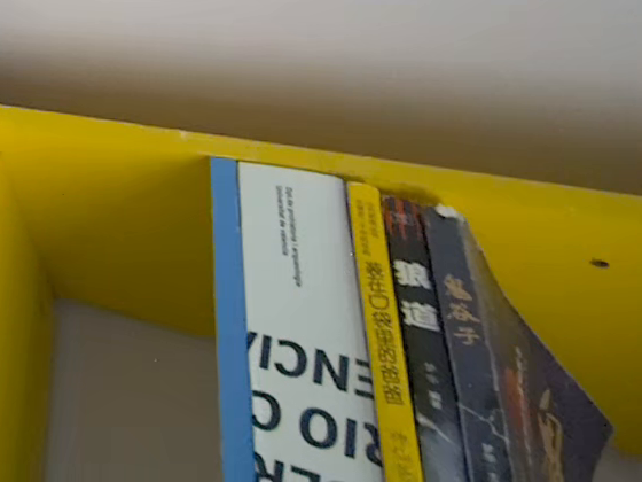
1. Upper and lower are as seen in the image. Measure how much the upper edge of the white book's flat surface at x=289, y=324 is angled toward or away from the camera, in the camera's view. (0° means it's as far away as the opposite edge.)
Away from the camera by 27 deg.
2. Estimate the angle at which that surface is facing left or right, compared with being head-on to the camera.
Left by 1 deg.
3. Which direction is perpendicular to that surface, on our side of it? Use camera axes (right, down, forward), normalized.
(0.00, -0.52, -0.86)
